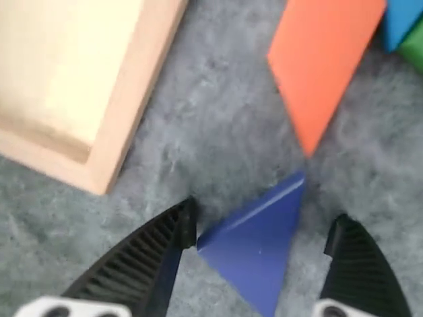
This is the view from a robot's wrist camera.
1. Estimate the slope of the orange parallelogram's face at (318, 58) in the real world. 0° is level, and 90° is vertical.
2 degrees
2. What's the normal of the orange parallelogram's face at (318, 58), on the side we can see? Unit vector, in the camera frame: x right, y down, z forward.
[-0.10, 0.33, -0.94]
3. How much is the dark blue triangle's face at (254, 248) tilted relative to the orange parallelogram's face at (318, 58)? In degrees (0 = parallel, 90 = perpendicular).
1 degree
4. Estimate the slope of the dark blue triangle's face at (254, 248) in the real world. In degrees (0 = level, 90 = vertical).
2 degrees
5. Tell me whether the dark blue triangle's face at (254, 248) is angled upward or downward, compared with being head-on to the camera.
down
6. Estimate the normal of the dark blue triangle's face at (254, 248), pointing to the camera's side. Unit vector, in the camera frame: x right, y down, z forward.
[-0.08, 0.32, -0.95]
